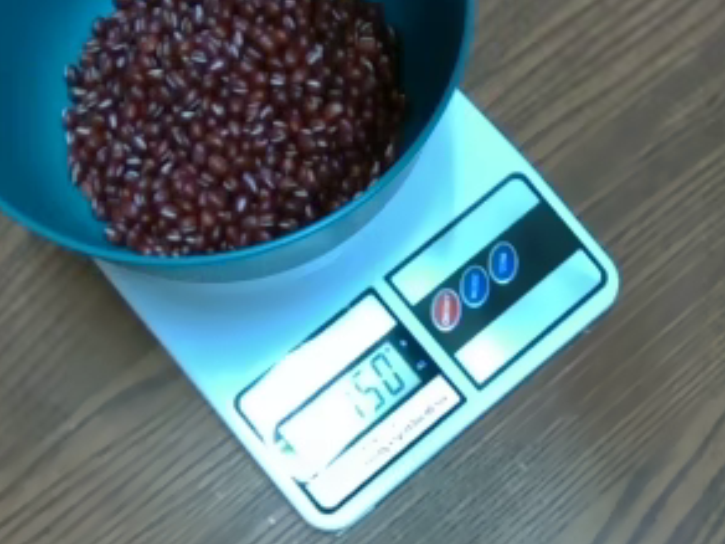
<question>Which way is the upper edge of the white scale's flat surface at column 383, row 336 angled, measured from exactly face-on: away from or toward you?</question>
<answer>away from me</answer>
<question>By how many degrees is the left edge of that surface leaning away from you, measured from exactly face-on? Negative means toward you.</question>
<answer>-2</answer>
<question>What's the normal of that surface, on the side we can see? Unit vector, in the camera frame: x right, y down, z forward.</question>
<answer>x=0.02, y=-0.29, z=-0.96</answer>
